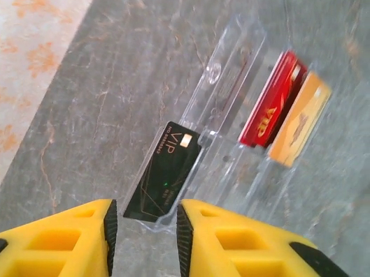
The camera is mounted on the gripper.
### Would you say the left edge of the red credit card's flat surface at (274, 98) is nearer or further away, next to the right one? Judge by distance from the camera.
nearer

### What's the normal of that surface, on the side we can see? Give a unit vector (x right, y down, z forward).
x=0.61, y=0.37, z=-0.70

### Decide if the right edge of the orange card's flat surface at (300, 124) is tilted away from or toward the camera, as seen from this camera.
away from the camera

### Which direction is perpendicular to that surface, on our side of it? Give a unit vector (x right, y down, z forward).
x=0.61, y=0.37, z=-0.70

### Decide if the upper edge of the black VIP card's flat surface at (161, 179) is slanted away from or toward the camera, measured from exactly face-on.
toward the camera

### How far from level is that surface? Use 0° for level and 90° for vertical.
46 degrees

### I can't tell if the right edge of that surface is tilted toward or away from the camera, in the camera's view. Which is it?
away from the camera

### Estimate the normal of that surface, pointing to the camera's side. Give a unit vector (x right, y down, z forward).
x=0.41, y=0.28, z=-0.87

